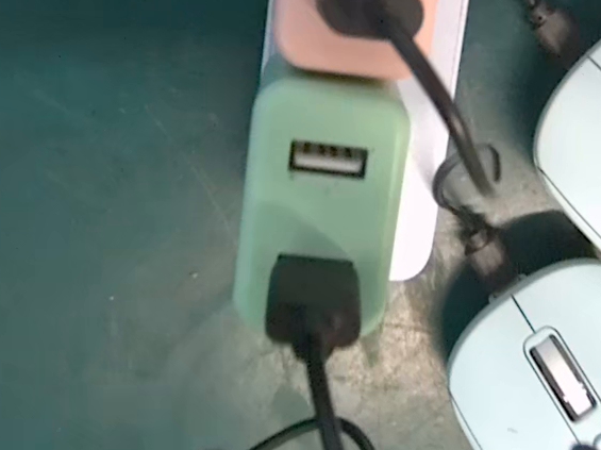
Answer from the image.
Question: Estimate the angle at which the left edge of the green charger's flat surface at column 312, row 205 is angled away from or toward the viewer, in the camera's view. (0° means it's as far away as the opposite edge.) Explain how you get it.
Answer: Normal (right, down, forward): [-0.11, 0.40, -0.91]
Result: Away from the viewer by 6°

